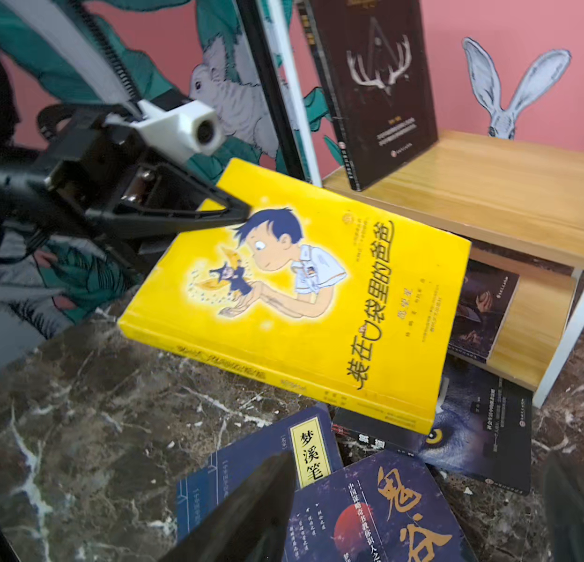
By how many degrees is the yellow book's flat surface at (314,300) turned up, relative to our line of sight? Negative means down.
20
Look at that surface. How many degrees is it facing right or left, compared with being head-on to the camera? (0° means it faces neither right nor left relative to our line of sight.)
6° left
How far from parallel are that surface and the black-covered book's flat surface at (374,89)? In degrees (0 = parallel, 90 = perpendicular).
55°
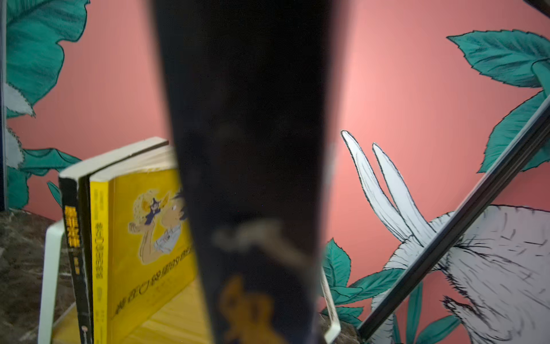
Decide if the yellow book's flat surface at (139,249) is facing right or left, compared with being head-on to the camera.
Right
